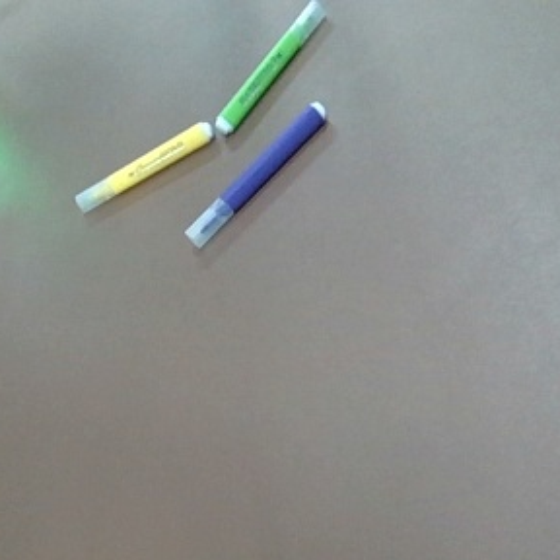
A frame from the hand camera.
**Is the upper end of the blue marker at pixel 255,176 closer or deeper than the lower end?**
deeper

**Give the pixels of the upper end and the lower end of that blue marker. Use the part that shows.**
323,107 and 191,242

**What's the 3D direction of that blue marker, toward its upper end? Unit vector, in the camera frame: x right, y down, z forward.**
[0.70, -0.70, 0.14]

